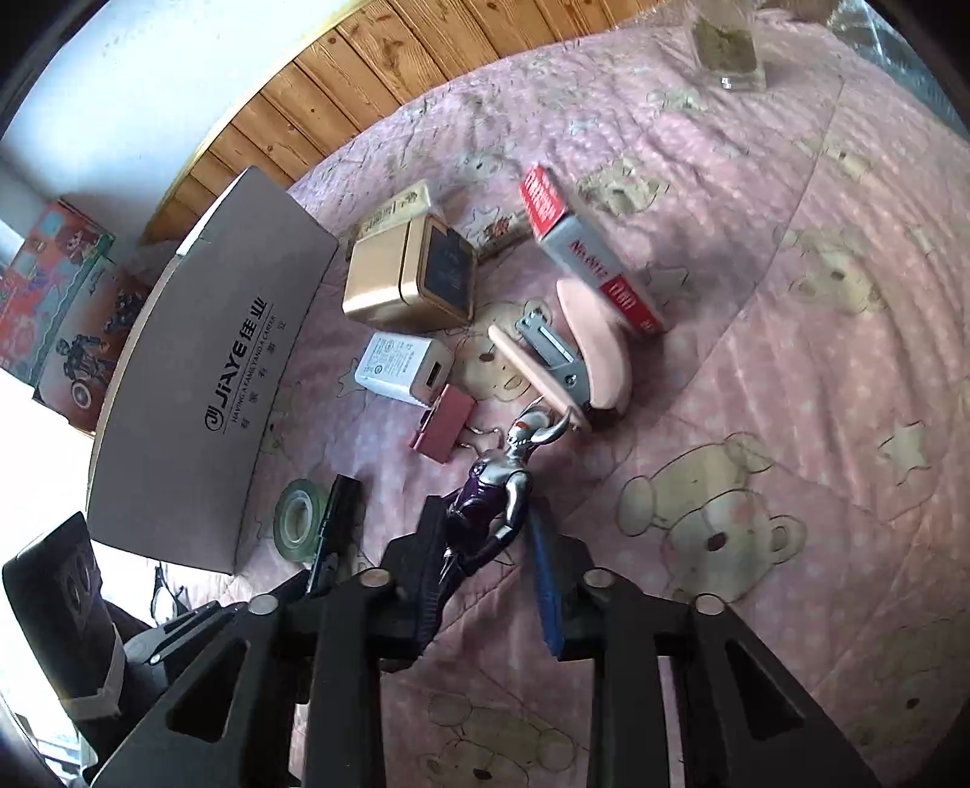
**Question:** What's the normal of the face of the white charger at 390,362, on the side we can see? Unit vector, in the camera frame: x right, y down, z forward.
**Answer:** [-0.44, -0.38, -0.82]

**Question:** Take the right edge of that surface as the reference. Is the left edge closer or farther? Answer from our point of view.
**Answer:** Farther.

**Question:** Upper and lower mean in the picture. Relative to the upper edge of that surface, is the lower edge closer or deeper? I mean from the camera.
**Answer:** Closer.

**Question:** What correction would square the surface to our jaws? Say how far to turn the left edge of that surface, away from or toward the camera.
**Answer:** Turn it 26 deg toward the camera.

